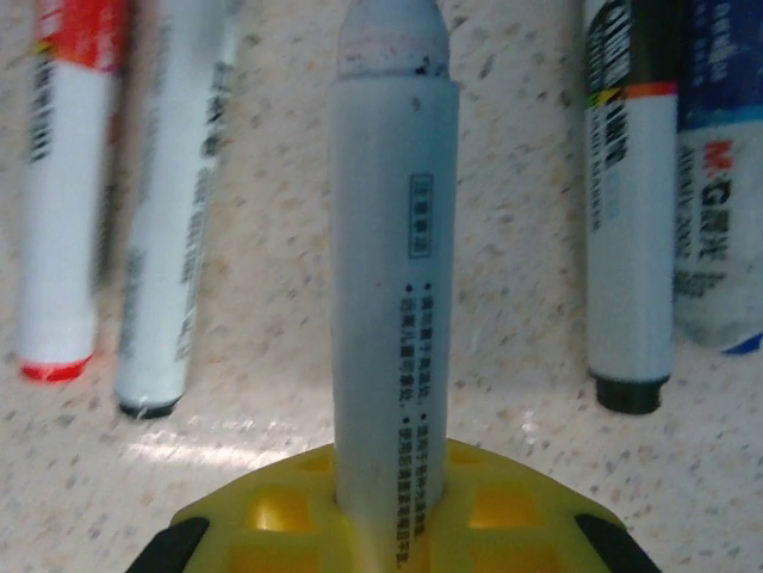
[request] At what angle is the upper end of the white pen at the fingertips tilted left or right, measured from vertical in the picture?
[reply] 0°.
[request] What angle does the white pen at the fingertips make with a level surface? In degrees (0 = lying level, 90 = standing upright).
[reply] 0°.
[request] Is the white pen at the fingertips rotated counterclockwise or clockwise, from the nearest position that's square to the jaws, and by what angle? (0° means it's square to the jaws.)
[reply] 0°.
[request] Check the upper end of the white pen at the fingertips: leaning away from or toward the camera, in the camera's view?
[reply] Toward.
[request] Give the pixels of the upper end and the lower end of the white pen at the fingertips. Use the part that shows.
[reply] (390, 0) and (391, 567)
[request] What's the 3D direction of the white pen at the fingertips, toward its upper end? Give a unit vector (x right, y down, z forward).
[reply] (-0.01, -0.98, -0.22)
